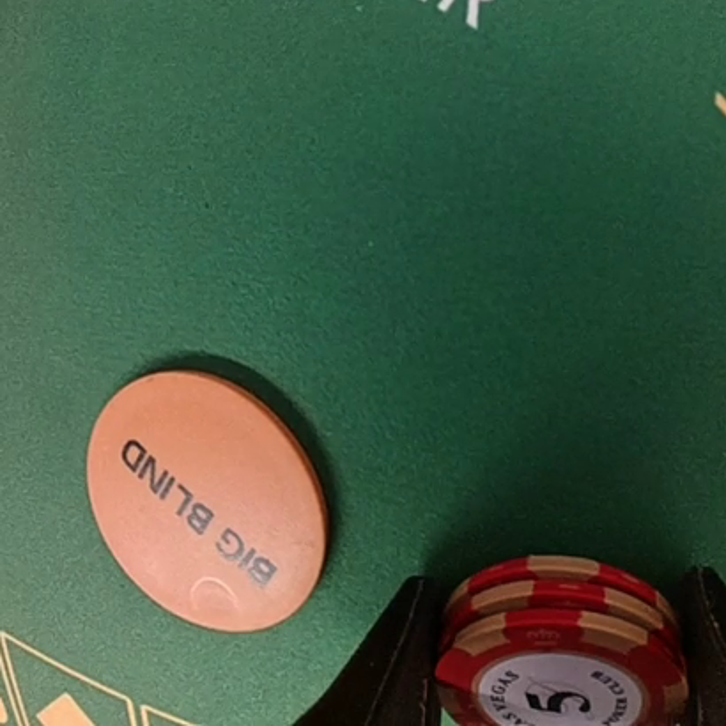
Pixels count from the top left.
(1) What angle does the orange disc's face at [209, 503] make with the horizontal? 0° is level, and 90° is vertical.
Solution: 1 degree
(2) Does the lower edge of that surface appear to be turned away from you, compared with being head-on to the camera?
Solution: yep
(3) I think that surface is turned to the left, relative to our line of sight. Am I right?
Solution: yep
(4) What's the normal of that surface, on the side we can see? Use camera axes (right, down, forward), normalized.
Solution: [-0.27, 0.14, -0.95]
